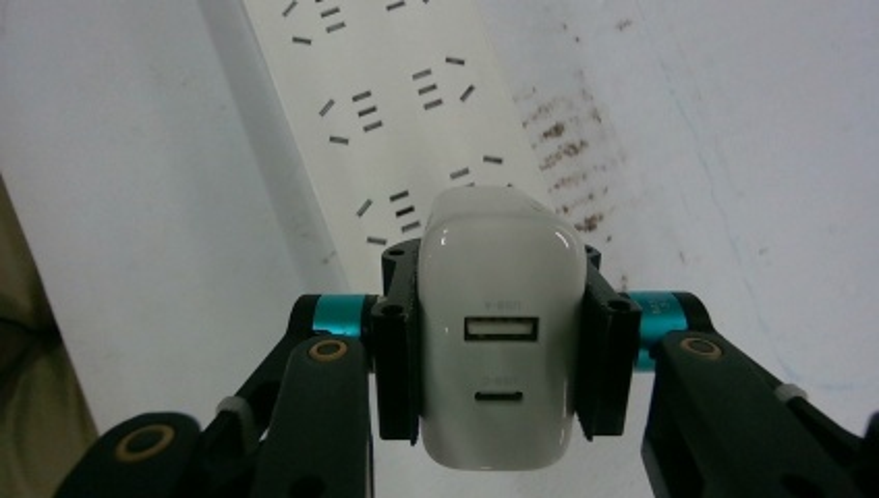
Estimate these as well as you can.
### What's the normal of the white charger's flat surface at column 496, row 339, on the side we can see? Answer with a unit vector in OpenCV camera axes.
[0.01, 0.21, -0.98]

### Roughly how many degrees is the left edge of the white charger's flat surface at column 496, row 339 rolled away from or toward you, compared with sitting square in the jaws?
0 degrees

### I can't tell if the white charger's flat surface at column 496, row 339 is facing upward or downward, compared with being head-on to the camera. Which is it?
Downward

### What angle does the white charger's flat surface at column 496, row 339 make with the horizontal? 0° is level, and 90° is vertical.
13 degrees

